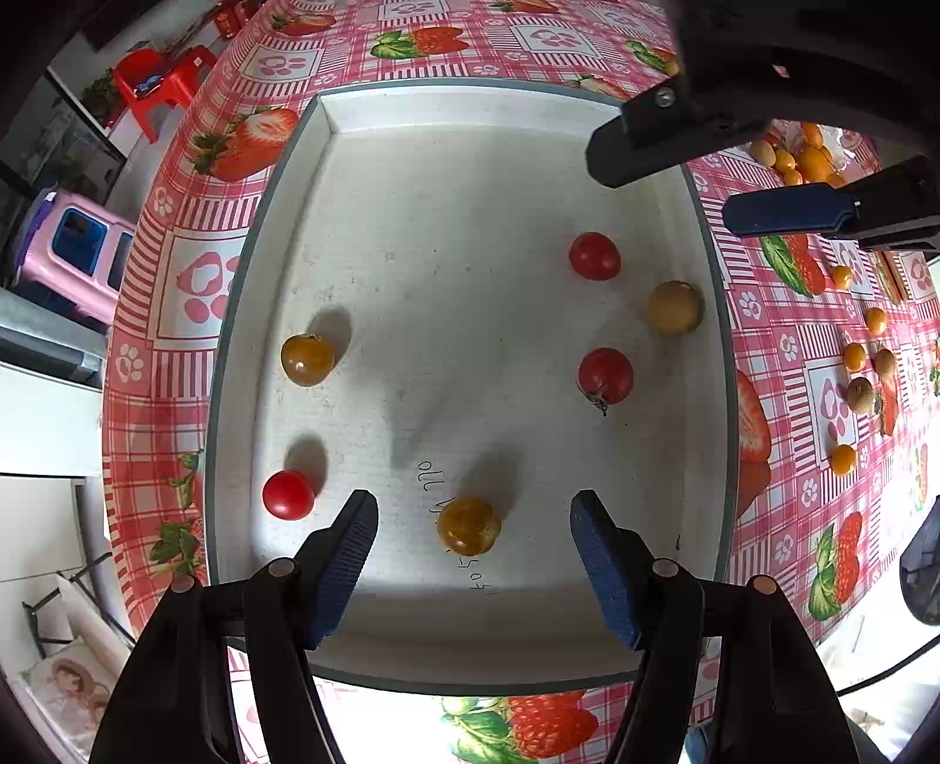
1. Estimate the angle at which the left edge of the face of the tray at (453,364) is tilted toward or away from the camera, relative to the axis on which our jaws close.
toward the camera by 1°
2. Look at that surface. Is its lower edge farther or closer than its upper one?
closer
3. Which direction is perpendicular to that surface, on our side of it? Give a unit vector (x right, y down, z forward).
x=0.02, y=-0.20, z=-0.98
